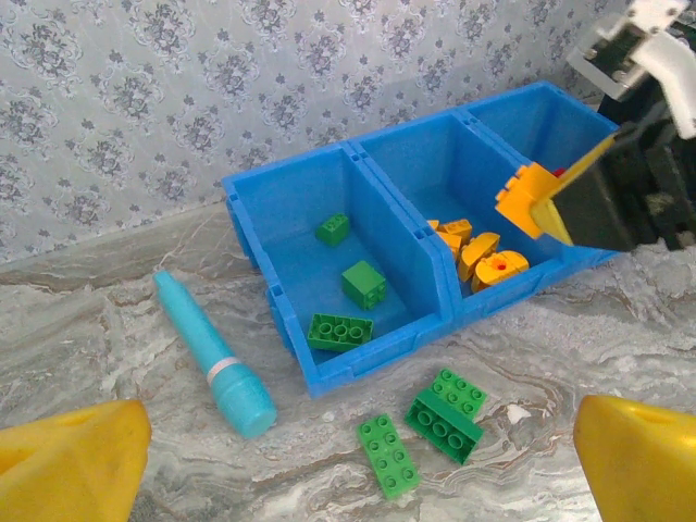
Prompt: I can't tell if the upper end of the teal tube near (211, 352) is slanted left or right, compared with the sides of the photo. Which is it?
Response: left

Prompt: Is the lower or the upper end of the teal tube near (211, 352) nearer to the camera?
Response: lower

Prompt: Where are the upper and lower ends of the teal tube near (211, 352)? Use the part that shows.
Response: (159, 272) and (263, 433)

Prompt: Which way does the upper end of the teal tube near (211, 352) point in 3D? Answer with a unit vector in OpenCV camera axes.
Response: (-0.61, -0.53, 0.59)

